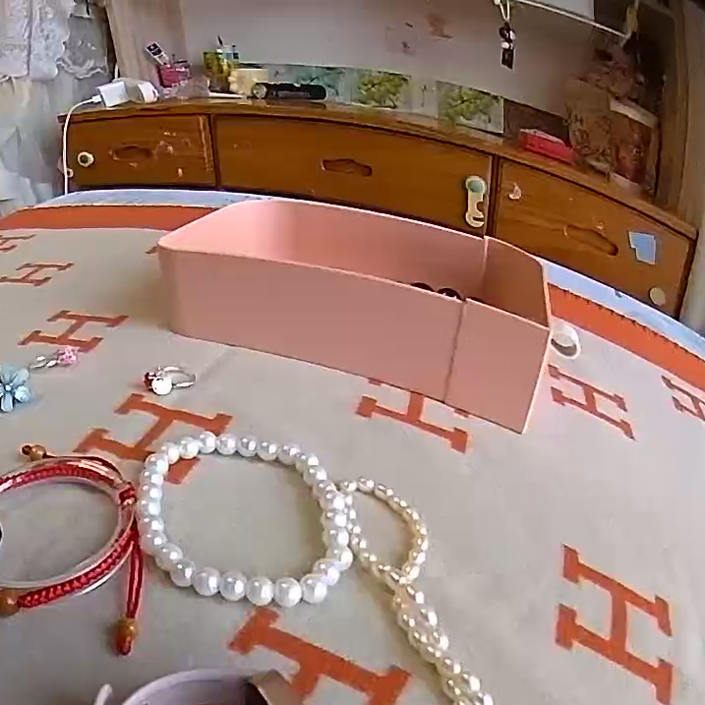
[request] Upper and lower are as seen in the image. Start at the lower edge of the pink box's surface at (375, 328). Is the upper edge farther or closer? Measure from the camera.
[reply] Closer
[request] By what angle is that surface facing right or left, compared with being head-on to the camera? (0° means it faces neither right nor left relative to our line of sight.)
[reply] Left by 16 degrees
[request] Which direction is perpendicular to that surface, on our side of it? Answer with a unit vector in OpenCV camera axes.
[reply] x=-0.29, y=0.39, z=-0.87
